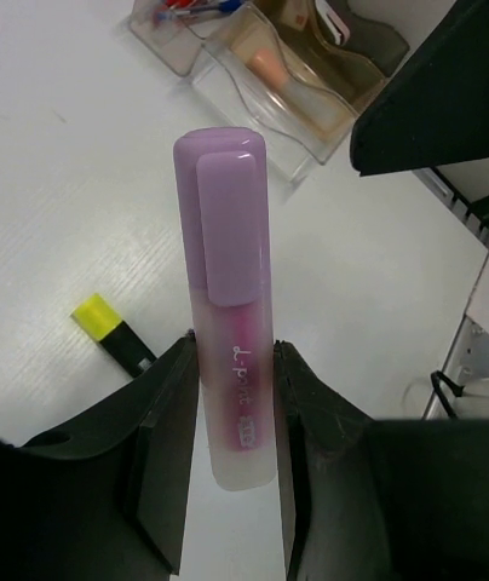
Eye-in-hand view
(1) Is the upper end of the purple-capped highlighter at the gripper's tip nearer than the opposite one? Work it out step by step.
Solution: Ends: upper (x=221, y=128); lower (x=241, y=489)
Axis, lower to upper (right, down, forward): x=-0.04, y=-0.89, z=-0.45
Result: Yep
